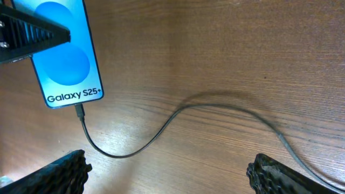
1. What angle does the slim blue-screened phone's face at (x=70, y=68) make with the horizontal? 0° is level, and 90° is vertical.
52°
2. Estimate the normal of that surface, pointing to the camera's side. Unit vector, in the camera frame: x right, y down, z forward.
(0.41, 0.24, -0.88)
